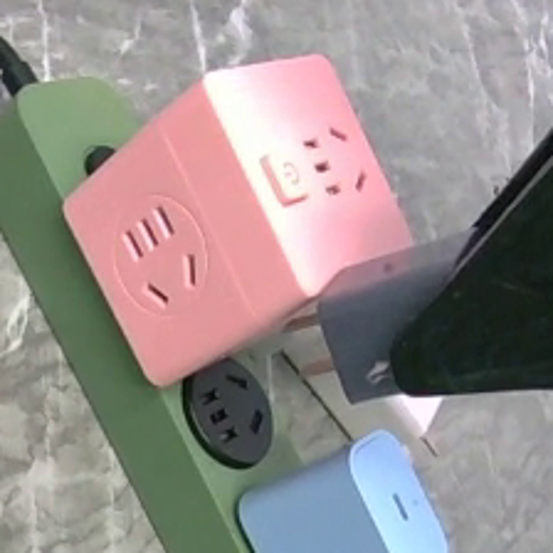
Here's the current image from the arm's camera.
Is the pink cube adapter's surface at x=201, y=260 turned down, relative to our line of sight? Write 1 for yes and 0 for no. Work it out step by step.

Normal (right, down, forward): [-0.52, 0.18, -0.84]
Result: 1

